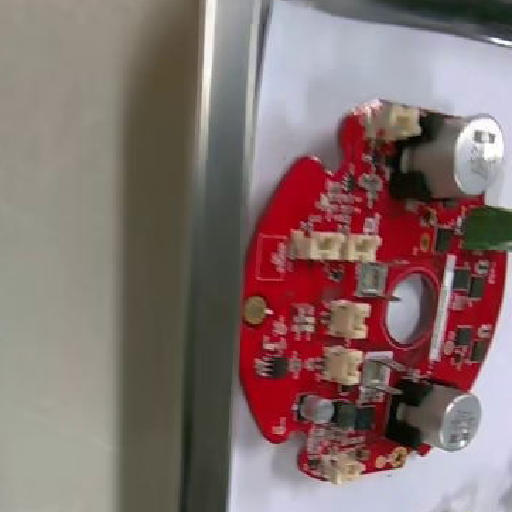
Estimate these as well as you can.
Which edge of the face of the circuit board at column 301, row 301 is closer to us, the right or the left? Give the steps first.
Normal (right, down, forward): (0.50, 0.02, -0.86)
Result: the left edge
